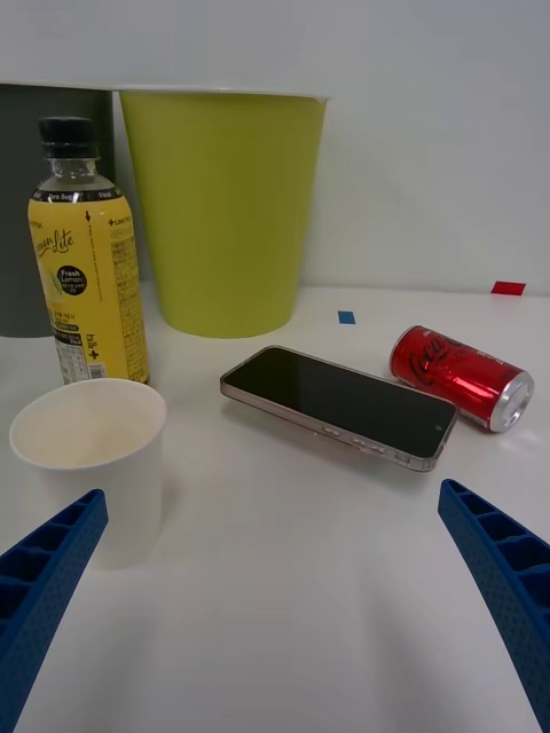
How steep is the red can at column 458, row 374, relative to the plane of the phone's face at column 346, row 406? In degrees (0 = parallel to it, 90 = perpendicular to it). 5°
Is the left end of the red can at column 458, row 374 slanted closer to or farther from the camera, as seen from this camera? farther
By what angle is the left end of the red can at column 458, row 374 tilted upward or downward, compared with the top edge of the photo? 31° up
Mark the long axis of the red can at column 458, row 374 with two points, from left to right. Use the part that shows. column 399, row 339 and column 522, row 413
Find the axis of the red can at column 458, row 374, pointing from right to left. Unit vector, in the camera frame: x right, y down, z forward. [-0.57, -0.49, 0.66]
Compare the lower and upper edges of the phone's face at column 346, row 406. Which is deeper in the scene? upper
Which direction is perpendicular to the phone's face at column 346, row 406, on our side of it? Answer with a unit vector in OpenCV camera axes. [0.04, -0.87, -0.48]
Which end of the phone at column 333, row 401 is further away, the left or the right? left
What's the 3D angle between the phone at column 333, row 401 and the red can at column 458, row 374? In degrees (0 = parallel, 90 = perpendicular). 20°
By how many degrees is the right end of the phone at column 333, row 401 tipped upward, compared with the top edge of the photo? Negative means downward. -22
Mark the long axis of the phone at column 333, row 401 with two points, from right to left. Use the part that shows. column 446, row 446 and column 228, row 360
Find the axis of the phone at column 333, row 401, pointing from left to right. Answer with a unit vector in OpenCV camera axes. [0.81, 0.31, -0.49]
